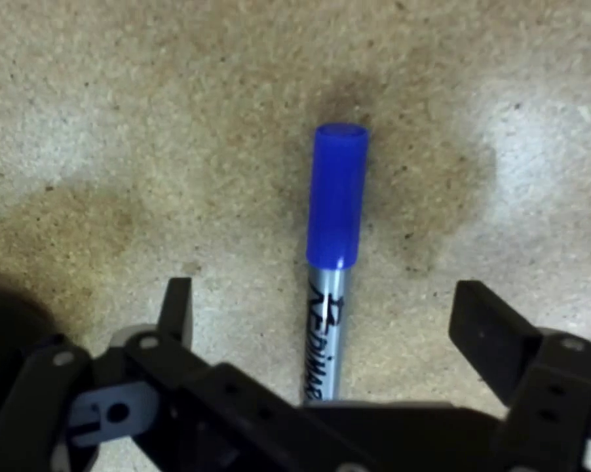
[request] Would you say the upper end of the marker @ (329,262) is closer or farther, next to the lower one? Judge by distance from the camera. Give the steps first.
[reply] Ends: upper (340,123); lower (319,404)
Axis, lower to upper (right, down, forward): (0.03, -0.85, -0.52)
Result: closer
